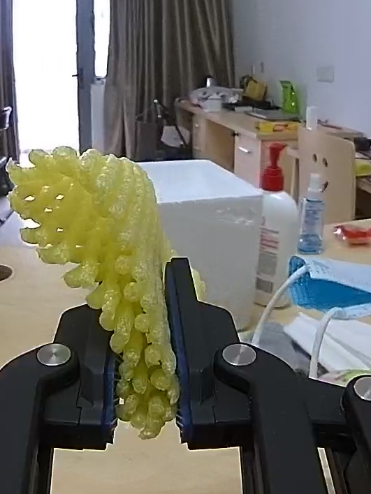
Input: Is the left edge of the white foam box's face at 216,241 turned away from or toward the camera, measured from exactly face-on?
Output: Toward
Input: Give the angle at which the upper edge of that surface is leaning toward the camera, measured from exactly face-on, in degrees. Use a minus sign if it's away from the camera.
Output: 23
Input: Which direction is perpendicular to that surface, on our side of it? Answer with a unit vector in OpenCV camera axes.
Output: [0.31, 0.38, -0.87]
